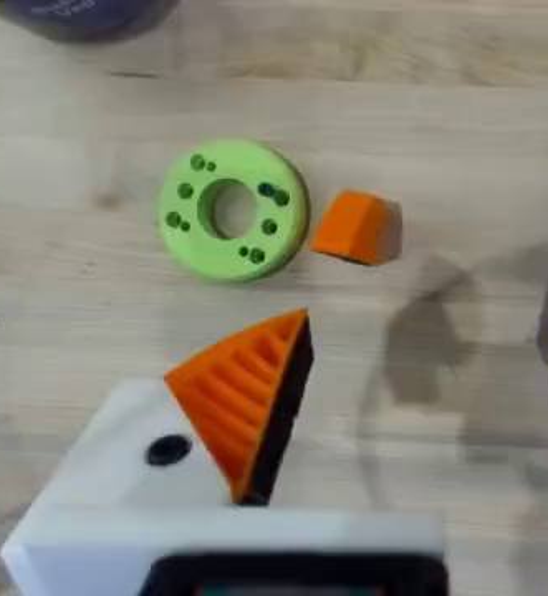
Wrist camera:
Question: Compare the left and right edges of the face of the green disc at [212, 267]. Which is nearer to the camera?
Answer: right

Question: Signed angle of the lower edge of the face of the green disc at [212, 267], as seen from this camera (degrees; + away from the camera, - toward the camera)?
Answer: -4

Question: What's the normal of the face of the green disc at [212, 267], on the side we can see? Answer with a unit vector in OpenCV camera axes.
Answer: x=-0.32, y=-0.01, z=-0.95

